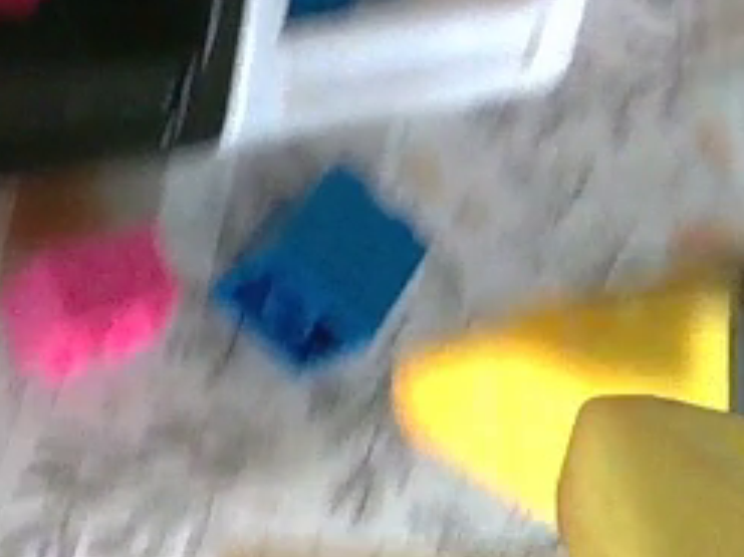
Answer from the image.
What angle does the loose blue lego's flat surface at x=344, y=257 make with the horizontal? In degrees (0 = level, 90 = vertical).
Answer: 1 deg
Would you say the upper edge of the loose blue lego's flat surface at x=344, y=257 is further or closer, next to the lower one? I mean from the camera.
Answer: Further
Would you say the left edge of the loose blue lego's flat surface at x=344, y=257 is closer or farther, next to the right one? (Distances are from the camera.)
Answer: Closer
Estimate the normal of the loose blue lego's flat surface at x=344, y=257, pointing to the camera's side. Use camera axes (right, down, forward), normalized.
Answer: [0.56, -0.31, -0.77]
